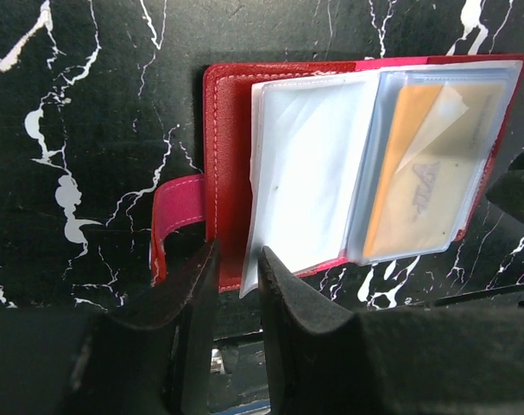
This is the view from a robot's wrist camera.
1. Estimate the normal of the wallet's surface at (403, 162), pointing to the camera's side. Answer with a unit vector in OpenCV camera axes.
x=0.31, y=0.46, z=-0.83
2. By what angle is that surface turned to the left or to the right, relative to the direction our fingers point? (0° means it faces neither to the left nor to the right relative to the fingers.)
To the right by 17°.
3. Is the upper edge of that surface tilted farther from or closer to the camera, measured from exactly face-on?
Closer to the camera.
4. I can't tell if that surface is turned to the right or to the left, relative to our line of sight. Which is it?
To the right.
